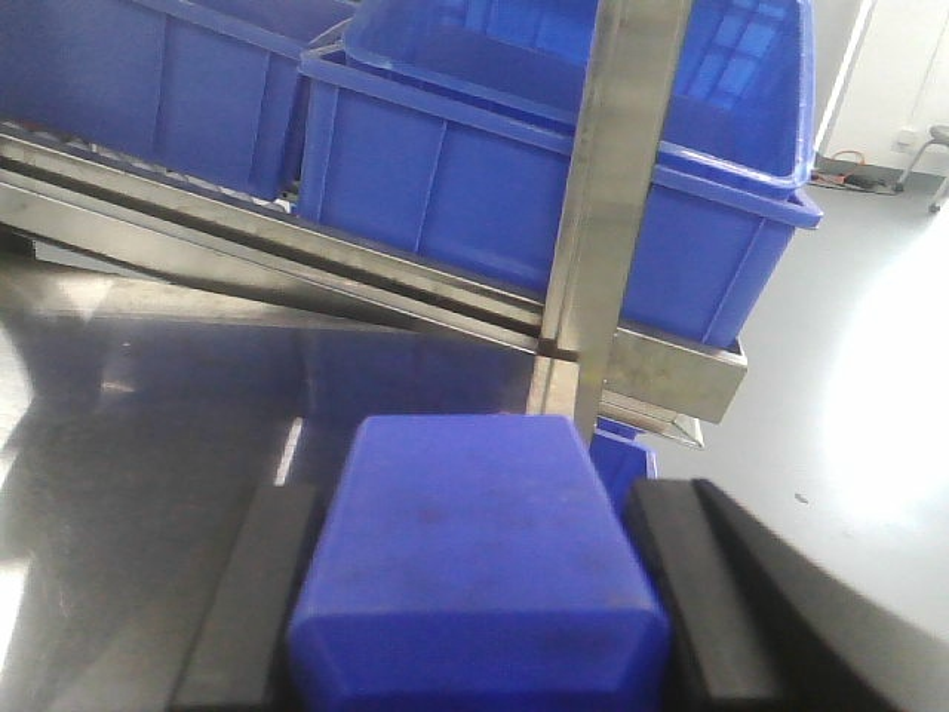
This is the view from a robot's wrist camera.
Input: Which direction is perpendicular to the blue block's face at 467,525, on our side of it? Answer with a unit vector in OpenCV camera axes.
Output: (-0.01, -0.93, -0.36)
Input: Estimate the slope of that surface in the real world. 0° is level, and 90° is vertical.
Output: 11°
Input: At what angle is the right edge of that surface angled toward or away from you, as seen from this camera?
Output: toward by 1°
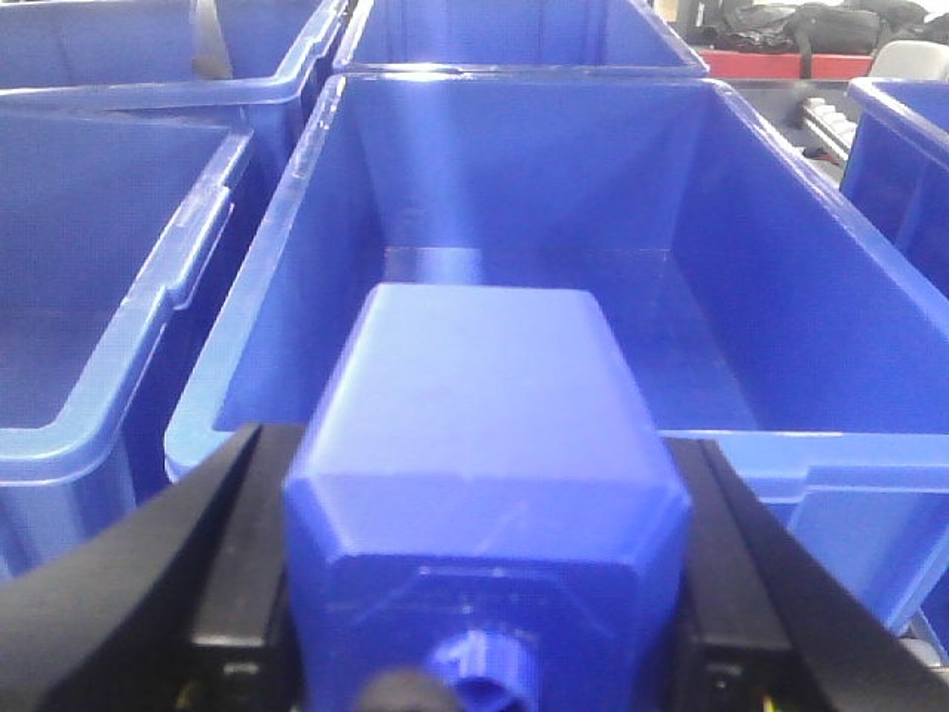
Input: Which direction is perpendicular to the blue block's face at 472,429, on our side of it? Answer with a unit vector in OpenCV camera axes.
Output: (0.01, -0.86, -0.52)
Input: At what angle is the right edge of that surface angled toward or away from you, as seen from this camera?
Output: away by 1°
